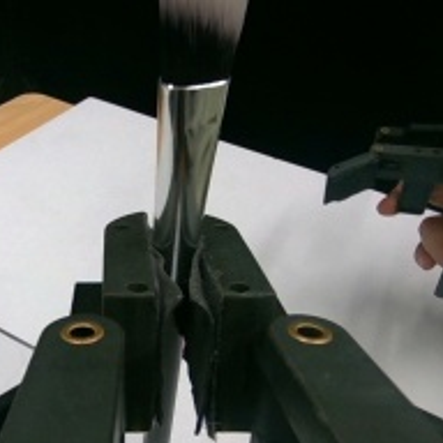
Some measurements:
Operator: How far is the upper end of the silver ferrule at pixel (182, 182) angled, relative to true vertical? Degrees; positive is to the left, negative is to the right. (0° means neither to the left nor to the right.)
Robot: 3
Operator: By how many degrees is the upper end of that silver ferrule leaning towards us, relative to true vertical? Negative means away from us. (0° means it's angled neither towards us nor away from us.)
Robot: -5
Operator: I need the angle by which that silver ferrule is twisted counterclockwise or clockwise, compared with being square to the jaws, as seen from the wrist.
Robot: 3° CW
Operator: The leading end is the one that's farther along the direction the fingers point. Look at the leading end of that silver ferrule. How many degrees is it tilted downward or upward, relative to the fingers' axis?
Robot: 71° down
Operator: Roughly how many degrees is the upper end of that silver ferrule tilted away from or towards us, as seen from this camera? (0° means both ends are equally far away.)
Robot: 27° towards
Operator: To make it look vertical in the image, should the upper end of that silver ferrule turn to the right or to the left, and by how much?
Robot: turn it 7° left
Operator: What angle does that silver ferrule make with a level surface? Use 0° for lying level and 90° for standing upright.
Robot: 84°
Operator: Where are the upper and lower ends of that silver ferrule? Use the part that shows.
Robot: (195, 77) and (171, 279)
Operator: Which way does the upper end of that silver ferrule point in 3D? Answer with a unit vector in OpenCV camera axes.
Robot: [0.15, -0.86, -0.49]
